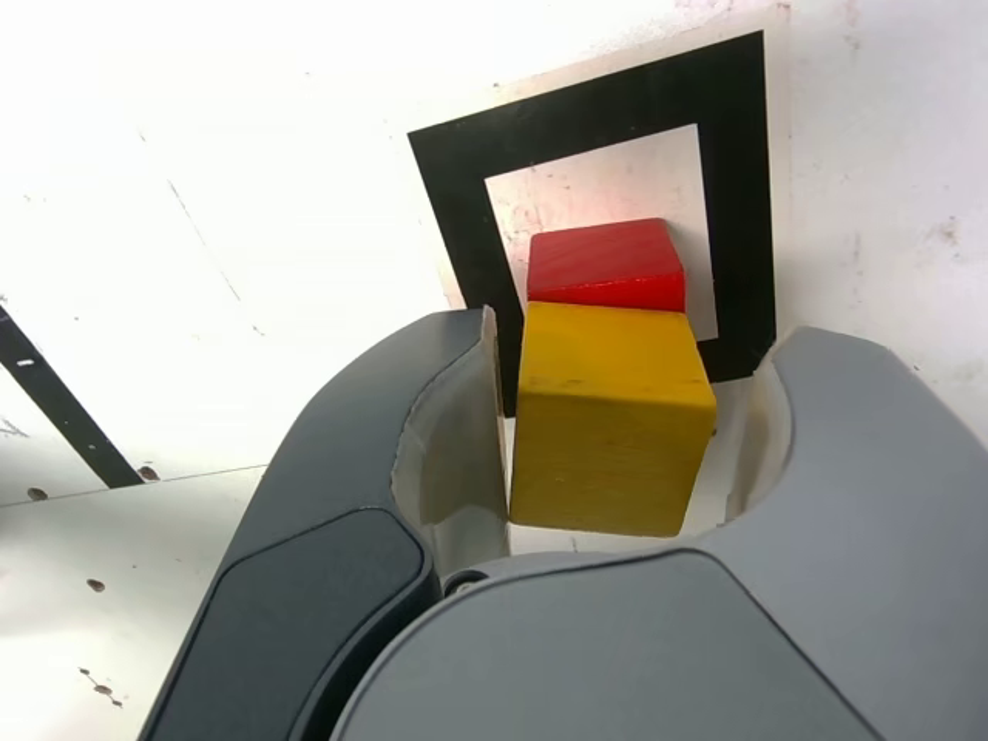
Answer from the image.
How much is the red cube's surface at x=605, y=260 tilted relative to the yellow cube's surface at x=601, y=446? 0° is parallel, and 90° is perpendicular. 85 degrees
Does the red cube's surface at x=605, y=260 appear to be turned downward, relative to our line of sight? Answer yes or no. no
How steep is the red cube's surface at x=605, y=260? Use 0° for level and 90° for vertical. 89 degrees
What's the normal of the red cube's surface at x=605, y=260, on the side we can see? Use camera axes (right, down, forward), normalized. (-0.18, -0.82, -0.54)
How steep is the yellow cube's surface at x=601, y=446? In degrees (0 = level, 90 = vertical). 5 degrees
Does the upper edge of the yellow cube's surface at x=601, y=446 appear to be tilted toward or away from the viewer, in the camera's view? toward
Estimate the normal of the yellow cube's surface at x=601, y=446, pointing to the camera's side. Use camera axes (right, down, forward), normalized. (-0.12, 0.48, -0.87)
